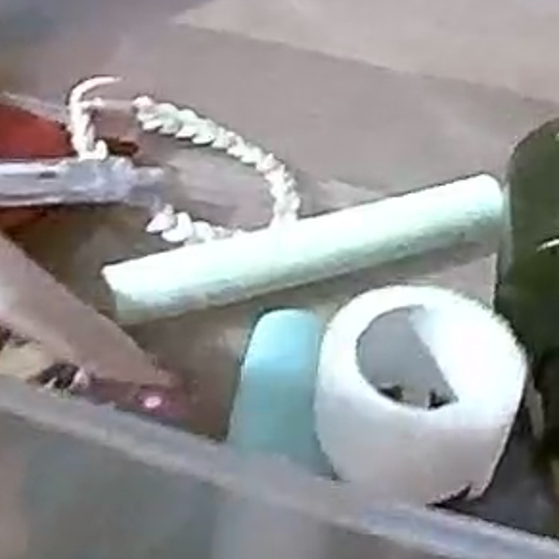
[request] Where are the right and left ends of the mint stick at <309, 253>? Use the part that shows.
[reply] <510, 201> and <108, 301>
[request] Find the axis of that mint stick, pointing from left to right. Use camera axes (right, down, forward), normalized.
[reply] x=0.93, y=-0.23, z=0.29
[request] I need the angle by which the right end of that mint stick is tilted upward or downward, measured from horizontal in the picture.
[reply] 14 deg up.
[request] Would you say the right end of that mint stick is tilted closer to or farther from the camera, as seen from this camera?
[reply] Farther.
